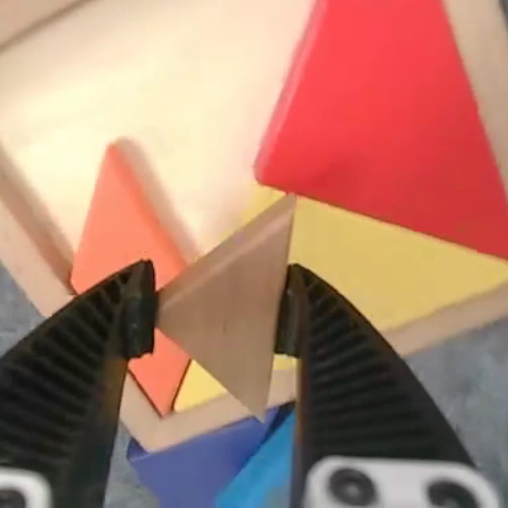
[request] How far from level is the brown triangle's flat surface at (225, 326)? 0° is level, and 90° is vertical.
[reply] 25°
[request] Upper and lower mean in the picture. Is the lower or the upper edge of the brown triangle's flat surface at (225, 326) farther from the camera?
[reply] lower
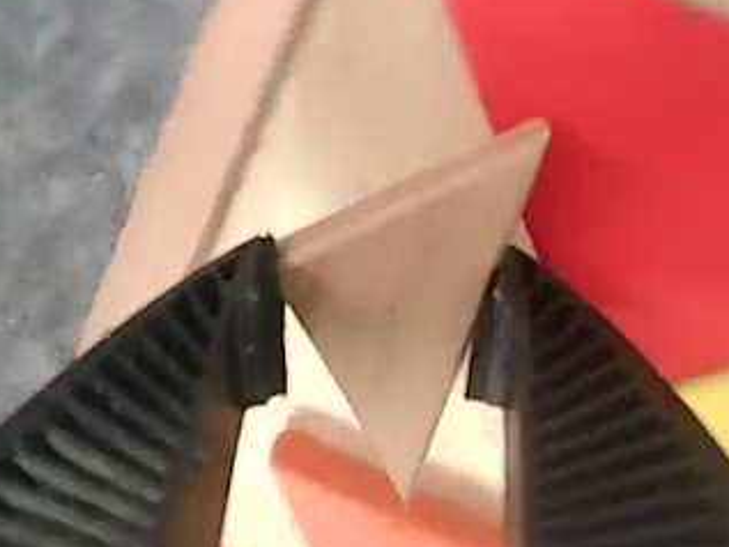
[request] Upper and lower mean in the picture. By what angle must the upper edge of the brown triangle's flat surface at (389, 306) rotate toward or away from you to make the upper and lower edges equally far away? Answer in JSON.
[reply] {"turn": "away", "degrees": 23}
